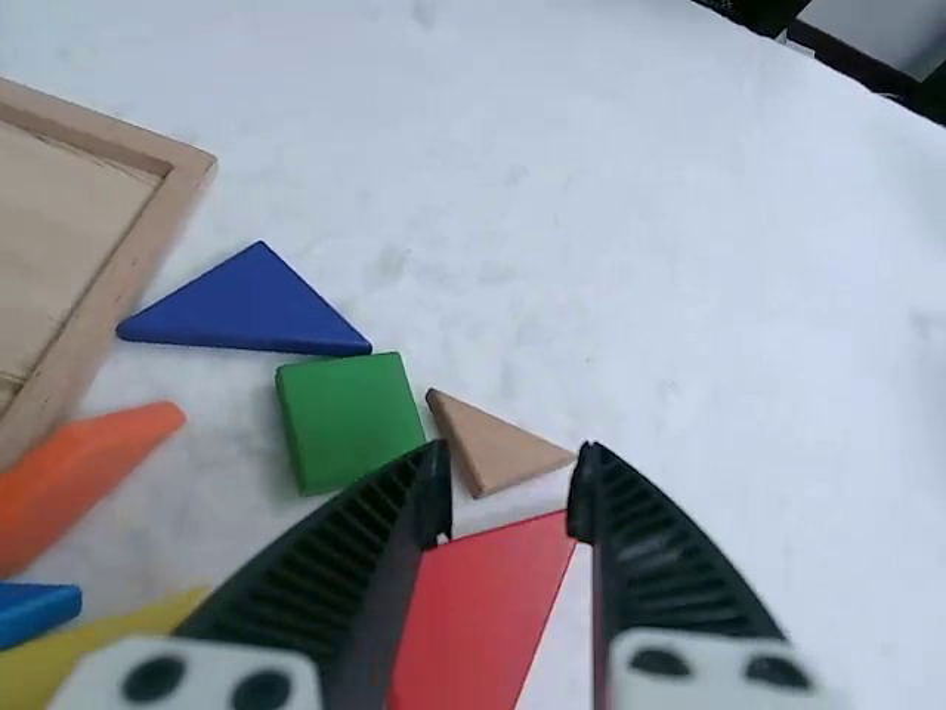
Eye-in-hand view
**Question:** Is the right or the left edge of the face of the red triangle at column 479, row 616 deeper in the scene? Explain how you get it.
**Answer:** Normal (right, down, forward): x=0.29, y=-0.42, z=-0.86
Result: right

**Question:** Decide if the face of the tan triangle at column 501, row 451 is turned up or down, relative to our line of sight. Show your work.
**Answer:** Normal (right, down, forward): x=0.37, y=-0.32, z=-0.87
Result: up

